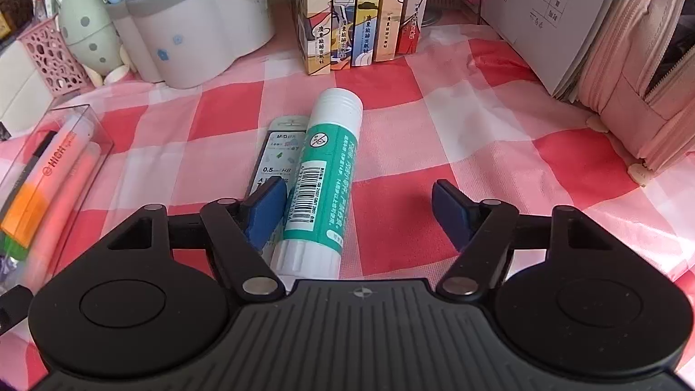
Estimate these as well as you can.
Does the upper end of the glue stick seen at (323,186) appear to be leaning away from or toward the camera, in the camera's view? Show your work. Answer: Ends: upper (340,88); lower (308,285)
Axis, lower to upper (right, down, forward): x=0.09, y=-0.85, z=0.52
Result: Away
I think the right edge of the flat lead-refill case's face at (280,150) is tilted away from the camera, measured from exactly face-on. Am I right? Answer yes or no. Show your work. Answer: Normal (right, down, forward): x=-0.15, y=-0.56, z=-0.82
Result: No
